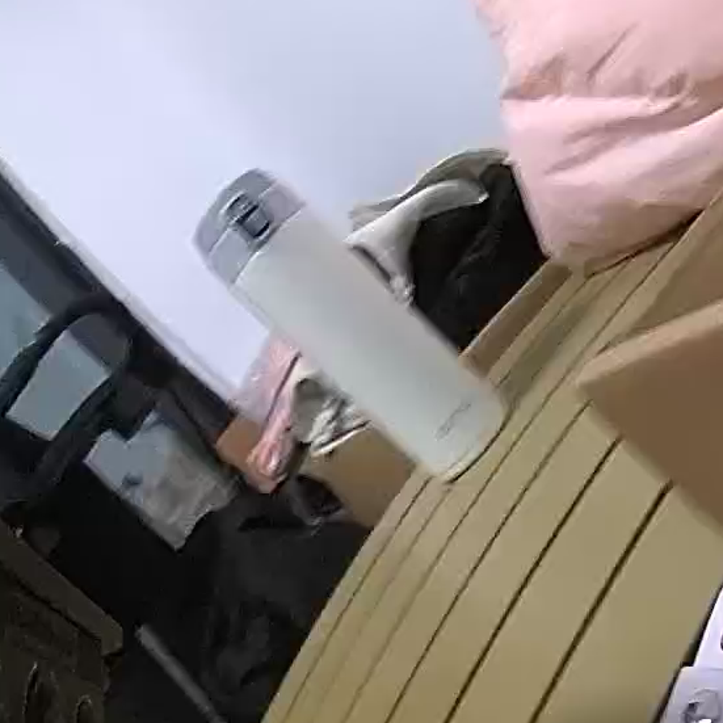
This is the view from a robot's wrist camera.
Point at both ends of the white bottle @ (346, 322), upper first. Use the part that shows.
(224, 189) and (476, 455)
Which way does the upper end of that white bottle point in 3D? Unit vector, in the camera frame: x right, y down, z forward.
x=-0.71, y=-0.70, z=-0.10
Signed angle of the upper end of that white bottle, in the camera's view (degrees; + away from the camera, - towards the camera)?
-3
